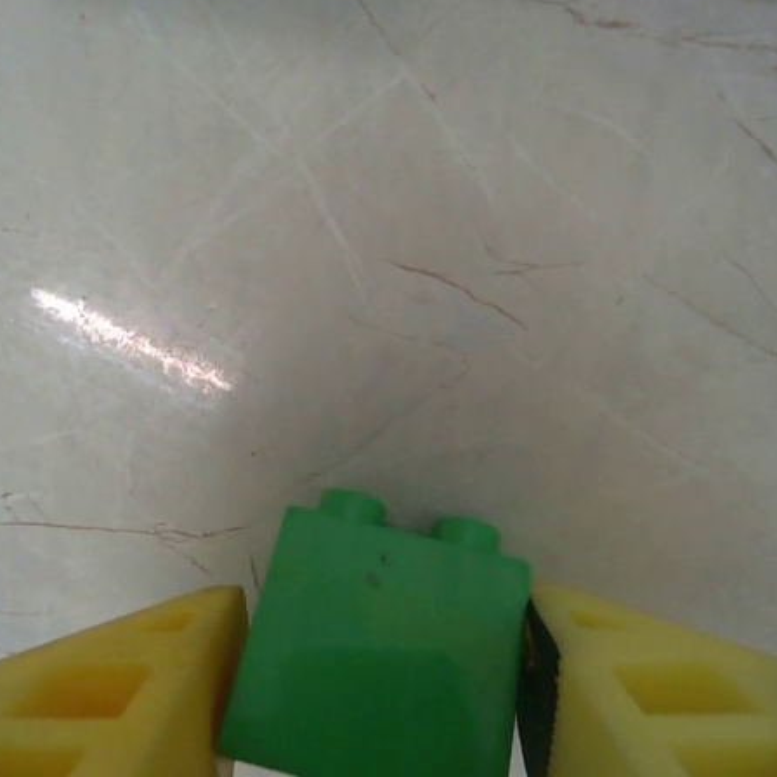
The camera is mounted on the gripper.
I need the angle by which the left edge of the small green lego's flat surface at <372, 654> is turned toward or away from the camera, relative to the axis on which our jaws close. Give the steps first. Normal (right, down, forward): (0.00, -0.35, -0.94)
Line between the fingertips: (1.00, -0.01, 0.02)
Result: Away from the camera by 1 degree
